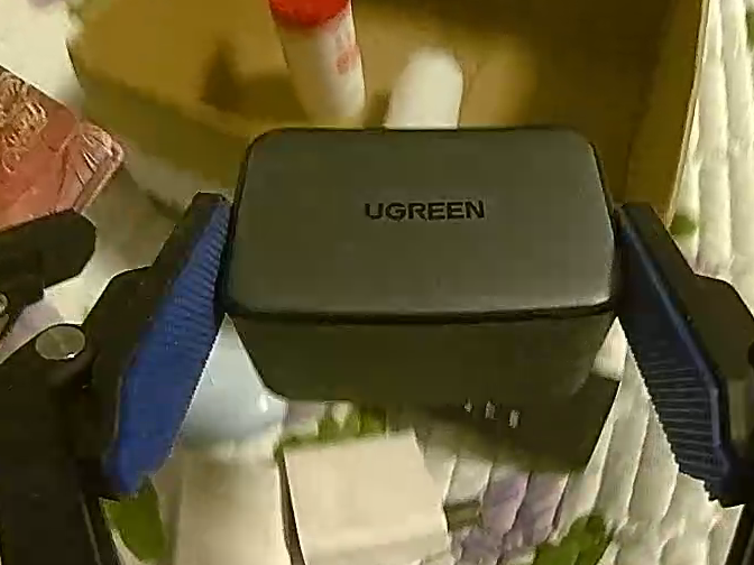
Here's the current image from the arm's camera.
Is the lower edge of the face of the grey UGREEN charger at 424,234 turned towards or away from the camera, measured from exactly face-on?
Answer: towards
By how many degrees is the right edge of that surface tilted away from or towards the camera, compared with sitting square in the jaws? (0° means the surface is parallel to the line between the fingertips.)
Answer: 1 degree towards
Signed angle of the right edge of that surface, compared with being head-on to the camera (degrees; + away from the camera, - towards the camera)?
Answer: -1
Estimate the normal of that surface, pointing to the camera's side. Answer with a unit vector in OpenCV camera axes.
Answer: x=-0.06, y=-0.43, z=-0.90
